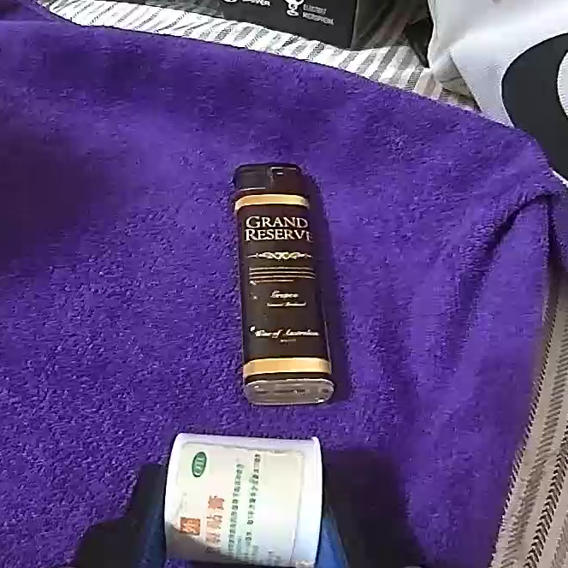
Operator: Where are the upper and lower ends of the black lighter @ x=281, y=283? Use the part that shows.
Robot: x=268, y=162 and x=292, y=405
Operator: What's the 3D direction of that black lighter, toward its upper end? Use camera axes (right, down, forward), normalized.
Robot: [-0.08, -0.83, 0.55]
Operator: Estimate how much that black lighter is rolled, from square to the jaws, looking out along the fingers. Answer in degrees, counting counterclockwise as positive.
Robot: 3
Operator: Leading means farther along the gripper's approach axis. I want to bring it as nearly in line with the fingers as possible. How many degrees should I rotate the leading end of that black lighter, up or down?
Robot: Turn it down by 48°.
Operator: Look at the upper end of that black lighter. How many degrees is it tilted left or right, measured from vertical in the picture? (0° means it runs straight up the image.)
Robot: Left by 6°.
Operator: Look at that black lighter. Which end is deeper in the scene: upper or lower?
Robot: Upper.
